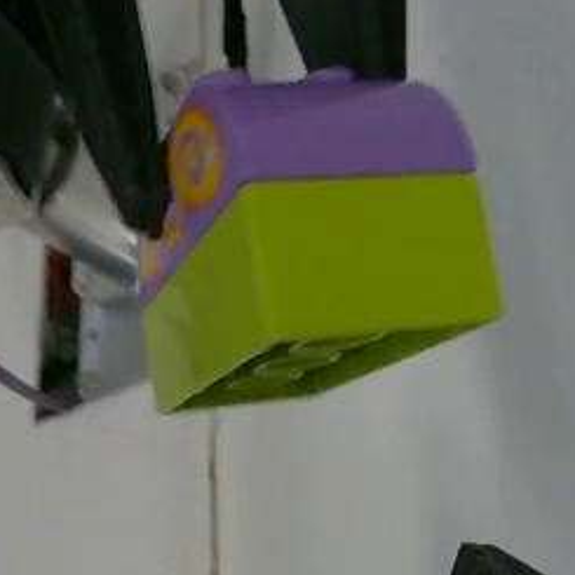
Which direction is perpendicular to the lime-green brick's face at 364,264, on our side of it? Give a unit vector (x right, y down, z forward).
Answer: [0.31, -0.29, -0.91]
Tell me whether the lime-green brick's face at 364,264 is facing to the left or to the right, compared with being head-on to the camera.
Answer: right
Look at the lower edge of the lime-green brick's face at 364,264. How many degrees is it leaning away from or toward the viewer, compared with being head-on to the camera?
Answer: toward by 19°
